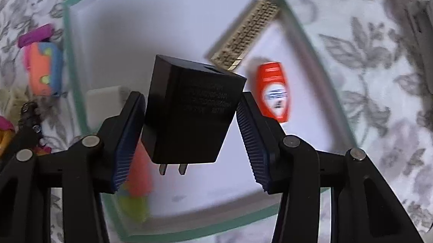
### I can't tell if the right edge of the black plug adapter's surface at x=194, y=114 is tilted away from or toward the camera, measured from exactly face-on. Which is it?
Away.

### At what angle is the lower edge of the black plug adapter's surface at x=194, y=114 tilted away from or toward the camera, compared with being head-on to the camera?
25° away.

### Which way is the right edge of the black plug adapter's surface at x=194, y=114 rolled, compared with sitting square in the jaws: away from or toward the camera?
Away.

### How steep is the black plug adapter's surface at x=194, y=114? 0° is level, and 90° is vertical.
43°.

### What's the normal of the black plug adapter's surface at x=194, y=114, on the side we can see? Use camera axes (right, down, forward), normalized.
x=0.42, y=0.42, z=-0.81

